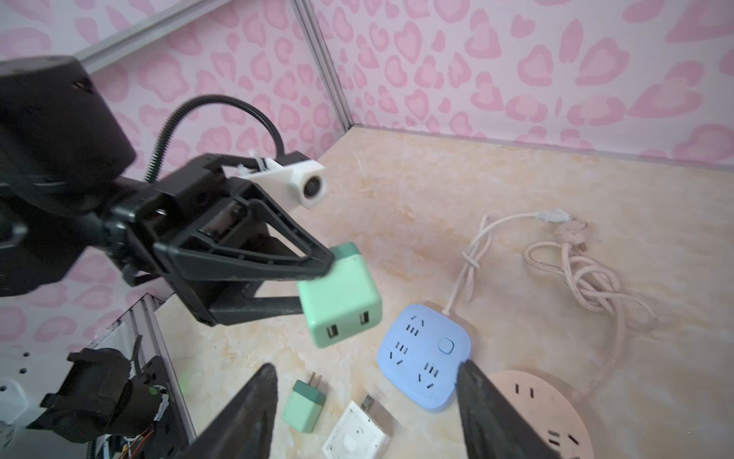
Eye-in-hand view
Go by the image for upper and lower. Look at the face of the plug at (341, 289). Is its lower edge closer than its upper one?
Yes.
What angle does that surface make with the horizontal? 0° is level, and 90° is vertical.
15 degrees.
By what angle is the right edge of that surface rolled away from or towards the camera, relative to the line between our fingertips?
5 degrees towards the camera.
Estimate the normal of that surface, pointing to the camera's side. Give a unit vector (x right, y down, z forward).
x=-0.07, y=-0.64, z=-0.77
